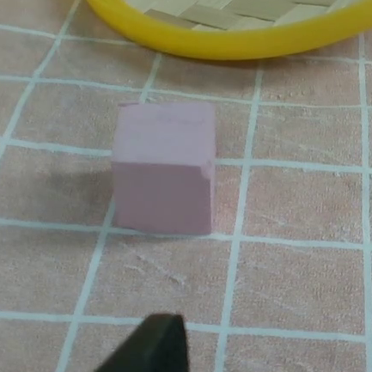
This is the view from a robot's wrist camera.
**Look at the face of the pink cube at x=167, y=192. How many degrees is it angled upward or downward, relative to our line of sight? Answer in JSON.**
{"direction": "down", "degrees": 46}

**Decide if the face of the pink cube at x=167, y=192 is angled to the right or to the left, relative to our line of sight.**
Left

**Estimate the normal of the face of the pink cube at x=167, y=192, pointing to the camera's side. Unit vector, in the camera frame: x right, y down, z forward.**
(-0.13, 0.70, -0.70)

